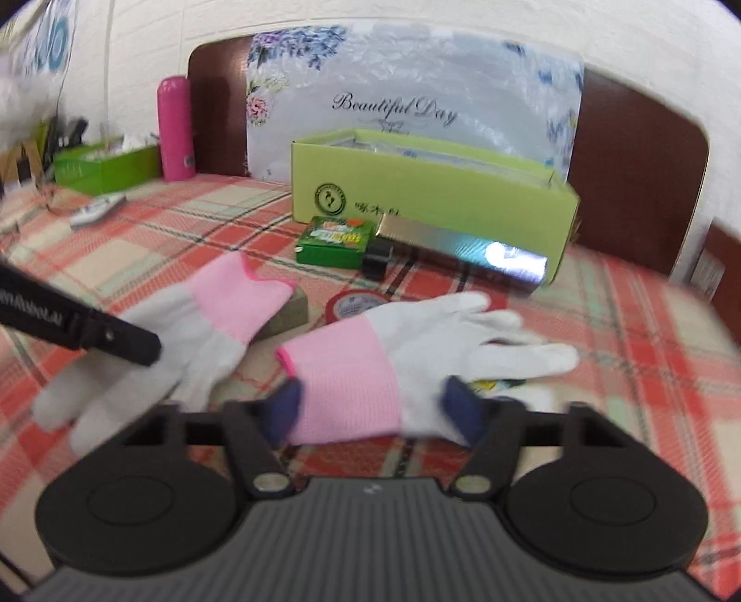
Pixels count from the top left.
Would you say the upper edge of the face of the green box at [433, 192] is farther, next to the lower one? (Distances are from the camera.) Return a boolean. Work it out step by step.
Normal (right, down, forward): (-0.36, 0.52, -0.77)
Result: false
